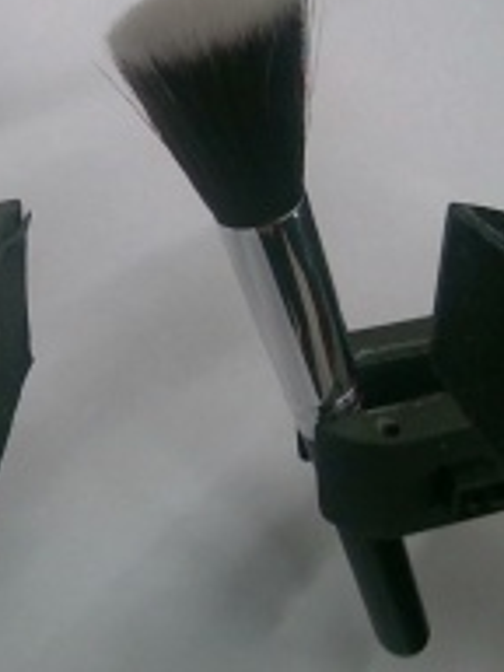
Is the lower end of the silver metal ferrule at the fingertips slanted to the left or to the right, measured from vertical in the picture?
right
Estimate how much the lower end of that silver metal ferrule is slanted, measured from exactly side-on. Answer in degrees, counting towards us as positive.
-38
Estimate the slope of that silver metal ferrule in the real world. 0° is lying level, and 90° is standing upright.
36°
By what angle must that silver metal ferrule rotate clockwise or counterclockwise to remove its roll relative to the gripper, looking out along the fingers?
turn it 20° CW
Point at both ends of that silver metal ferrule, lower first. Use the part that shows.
(333, 429) and (265, 212)
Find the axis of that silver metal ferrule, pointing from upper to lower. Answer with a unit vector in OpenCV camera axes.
x=0.26, y=0.75, z=0.61
